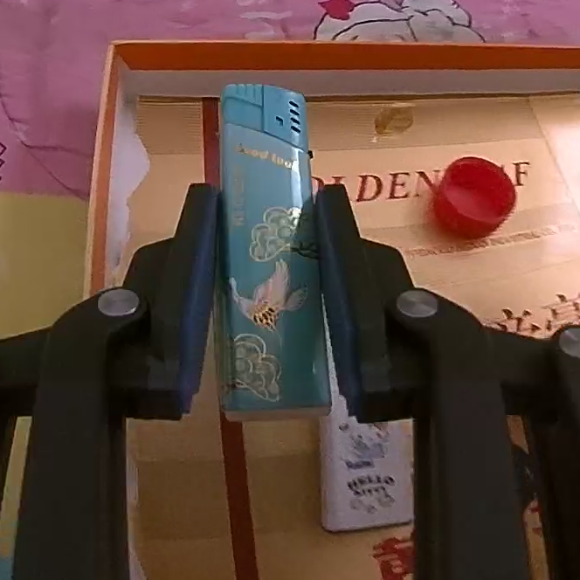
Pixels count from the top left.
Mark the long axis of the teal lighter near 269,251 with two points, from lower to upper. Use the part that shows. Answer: 275,417 and 264,83
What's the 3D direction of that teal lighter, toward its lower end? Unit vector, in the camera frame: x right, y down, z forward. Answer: [0.05, 0.98, -0.18]
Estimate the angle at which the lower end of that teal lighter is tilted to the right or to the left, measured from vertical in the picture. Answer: 2 degrees right
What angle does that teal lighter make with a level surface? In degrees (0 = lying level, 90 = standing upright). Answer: 8 degrees
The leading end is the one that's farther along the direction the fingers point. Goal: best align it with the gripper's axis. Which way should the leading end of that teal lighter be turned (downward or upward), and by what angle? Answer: Turn it 40 degrees down
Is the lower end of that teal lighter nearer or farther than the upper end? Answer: Nearer
